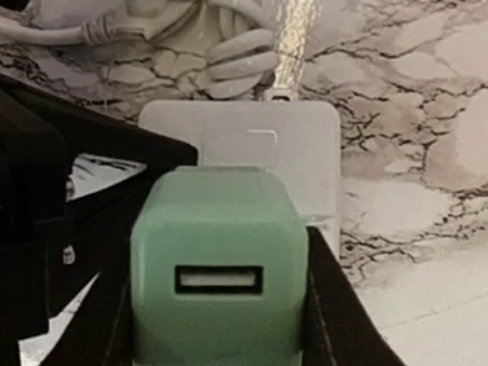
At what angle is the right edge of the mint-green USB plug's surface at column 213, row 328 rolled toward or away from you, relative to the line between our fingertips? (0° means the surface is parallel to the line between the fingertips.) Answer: 0 degrees
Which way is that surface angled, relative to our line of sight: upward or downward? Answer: Down
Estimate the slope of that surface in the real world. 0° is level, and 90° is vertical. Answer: 14 degrees
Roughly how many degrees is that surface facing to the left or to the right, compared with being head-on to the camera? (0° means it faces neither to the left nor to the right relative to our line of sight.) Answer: Right by 2 degrees
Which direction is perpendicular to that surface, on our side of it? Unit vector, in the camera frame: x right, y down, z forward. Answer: [0.09, 0.24, -0.97]
